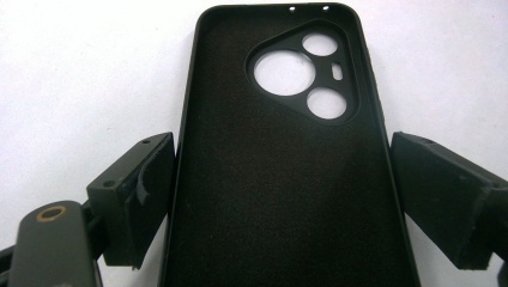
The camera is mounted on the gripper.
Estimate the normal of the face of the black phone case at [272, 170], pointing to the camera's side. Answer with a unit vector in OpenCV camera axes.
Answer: (-0.04, -0.41, -0.91)
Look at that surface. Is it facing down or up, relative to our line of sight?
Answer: up
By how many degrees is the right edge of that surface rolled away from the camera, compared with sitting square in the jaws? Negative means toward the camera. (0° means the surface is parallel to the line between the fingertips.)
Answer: -2
